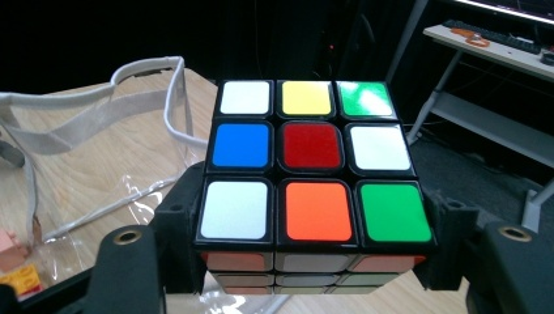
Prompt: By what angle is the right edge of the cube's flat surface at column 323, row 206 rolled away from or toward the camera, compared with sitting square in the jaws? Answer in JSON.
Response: {"direction": "away", "degrees": 1}

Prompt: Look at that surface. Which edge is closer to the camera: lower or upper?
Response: Lower

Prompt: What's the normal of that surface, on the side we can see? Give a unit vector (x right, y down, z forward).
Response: x=0.02, y=-0.55, z=-0.84

